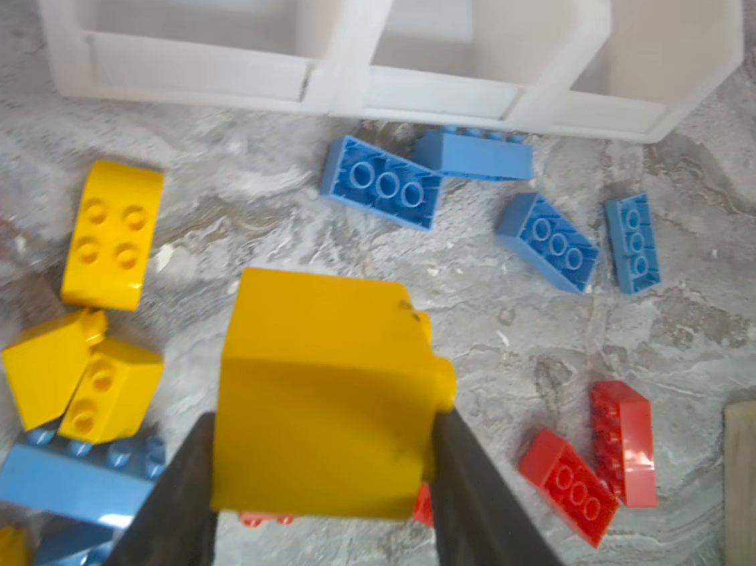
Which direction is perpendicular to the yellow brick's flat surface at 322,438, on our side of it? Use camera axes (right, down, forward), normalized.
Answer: x=0.14, y=0.38, z=-0.92
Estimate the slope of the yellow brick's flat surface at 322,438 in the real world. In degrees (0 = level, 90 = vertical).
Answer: 21°
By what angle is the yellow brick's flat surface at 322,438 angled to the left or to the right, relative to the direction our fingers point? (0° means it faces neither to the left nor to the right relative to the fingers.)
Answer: 1° right
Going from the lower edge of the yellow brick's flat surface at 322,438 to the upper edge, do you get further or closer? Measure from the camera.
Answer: Closer
